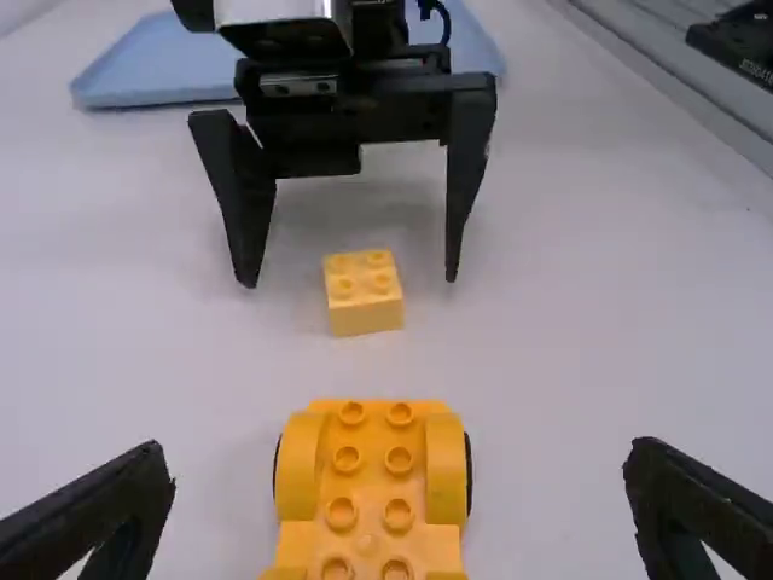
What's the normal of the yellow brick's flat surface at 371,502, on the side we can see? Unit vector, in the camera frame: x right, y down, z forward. [0.00, -0.72, -0.69]
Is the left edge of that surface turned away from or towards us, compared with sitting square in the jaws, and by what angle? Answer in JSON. {"direction": "towards", "degrees": 1}
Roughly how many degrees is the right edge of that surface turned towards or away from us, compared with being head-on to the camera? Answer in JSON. {"direction": "towards", "degrees": 2}
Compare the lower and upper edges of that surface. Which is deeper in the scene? The upper edge
